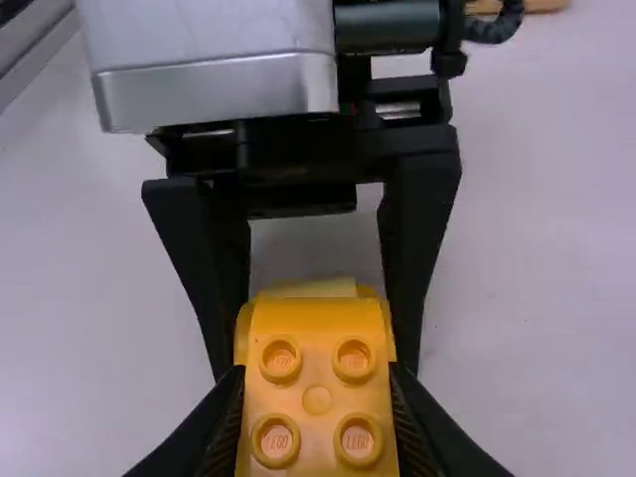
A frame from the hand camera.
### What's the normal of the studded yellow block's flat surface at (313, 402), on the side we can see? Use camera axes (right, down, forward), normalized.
x=-0.02, y=-0.60, z=-0.80

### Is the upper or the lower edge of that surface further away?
Upper.

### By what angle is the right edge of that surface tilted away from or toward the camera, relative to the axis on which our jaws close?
0°.

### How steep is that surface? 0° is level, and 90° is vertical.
3°.

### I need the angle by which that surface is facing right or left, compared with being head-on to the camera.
Left by 1°.

